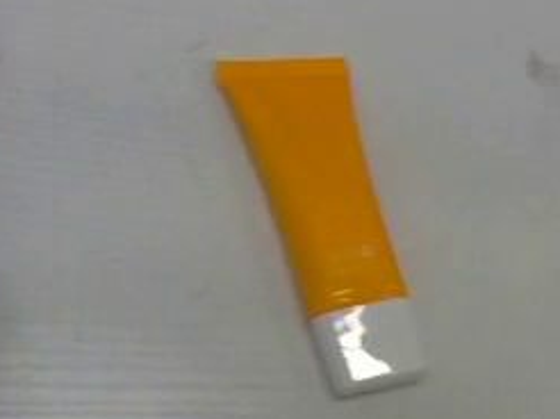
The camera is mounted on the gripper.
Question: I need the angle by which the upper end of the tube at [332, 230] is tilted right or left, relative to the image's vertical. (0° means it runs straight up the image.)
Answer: Left by 18°.

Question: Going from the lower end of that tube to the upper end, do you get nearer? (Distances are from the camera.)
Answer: No.

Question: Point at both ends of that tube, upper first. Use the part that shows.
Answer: [272, 50] and [385, 388]

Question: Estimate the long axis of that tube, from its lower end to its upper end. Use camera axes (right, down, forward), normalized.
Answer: x=-0.25, y=-0.90, z=0.36

